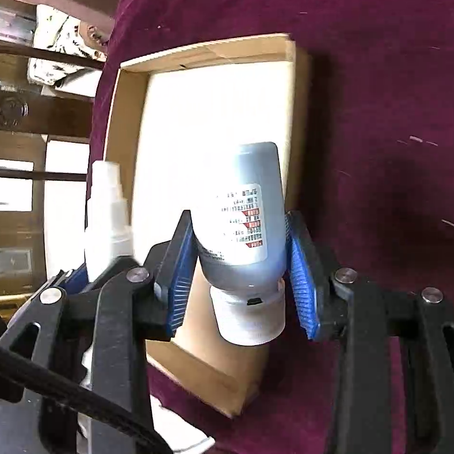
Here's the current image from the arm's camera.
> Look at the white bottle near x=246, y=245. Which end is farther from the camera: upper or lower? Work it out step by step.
Ends: upper x=238, y=144; lower x=254, y=345
Axis, lower to upper (right, down, forward): [-0.09, -0.90, -0.42]
Result: Lower
